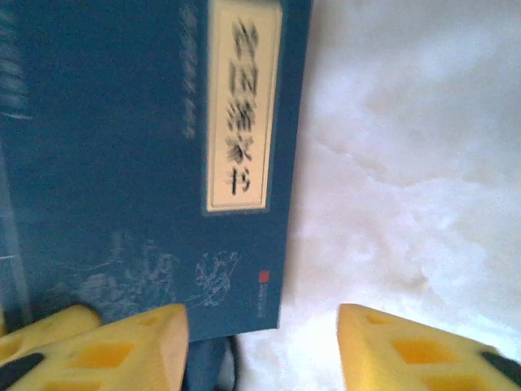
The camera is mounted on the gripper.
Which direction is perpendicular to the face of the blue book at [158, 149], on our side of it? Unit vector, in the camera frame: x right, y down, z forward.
[0.39, 0.28, -0.88]
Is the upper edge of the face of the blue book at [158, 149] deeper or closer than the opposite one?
closer
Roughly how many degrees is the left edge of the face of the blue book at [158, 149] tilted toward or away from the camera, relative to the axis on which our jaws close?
toward the camera by 23°
